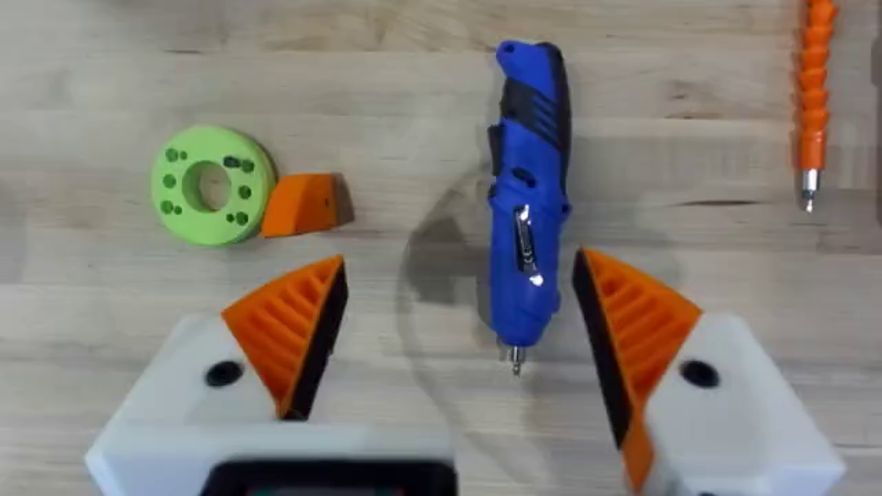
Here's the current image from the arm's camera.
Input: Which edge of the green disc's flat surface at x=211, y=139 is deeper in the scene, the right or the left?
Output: Left.
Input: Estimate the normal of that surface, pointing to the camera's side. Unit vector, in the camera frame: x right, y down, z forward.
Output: (-0.09, 0.10, -0.99)
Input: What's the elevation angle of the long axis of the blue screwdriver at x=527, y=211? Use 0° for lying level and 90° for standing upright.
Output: 3 deg.
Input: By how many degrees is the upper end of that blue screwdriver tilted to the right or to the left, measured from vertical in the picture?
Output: Right by 3 deg.
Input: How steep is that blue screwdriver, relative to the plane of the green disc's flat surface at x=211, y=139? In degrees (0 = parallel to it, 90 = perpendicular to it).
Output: 3 deg.
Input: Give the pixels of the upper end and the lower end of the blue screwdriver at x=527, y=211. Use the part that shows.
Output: x=536, y=40 and x=518, y=375
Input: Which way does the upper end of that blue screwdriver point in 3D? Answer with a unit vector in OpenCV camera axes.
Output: (0.05, -1.00, -0.05)
